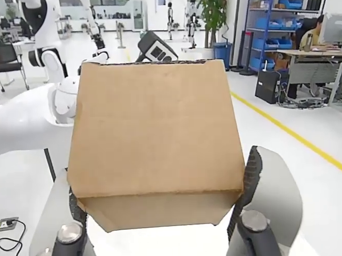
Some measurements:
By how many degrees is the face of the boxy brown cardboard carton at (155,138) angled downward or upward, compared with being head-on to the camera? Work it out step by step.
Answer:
Normal (right, down, forward): [0.02, -0.51, -0.86]
Result: upward by 28°
